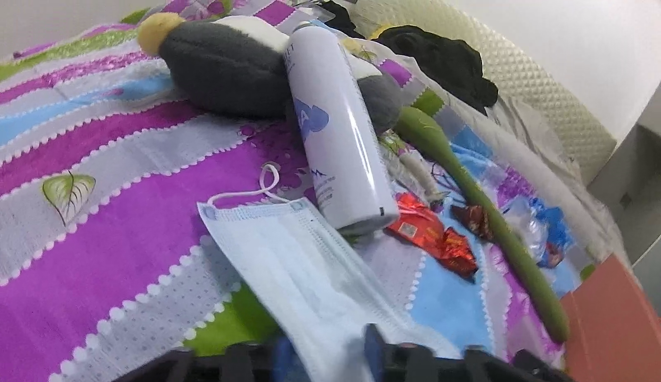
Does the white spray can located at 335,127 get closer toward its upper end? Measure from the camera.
no
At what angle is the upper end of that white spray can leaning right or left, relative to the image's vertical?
left by 16°
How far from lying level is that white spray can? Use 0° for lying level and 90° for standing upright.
26°
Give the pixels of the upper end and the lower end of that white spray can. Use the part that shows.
304,24 and 364,232
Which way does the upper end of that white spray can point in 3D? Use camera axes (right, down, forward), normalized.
[-0.22, -0.91, 0.34]
